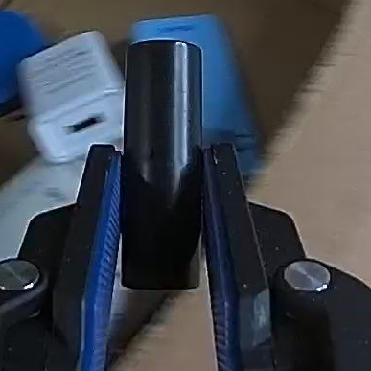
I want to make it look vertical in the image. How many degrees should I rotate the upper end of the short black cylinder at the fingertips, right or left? turn it 5° left
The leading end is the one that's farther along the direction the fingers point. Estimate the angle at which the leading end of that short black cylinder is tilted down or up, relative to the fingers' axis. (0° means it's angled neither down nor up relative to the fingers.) 61° up
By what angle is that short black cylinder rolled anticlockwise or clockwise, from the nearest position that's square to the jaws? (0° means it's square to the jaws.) 5° clockwise
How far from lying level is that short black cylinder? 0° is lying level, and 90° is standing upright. 20°
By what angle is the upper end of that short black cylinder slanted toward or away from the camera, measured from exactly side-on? 1° toward the camera
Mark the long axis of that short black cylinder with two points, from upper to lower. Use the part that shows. (172, 41) and (151, 290)
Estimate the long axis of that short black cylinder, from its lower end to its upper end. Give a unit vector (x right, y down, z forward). (0.08, -1.00, -0.05)
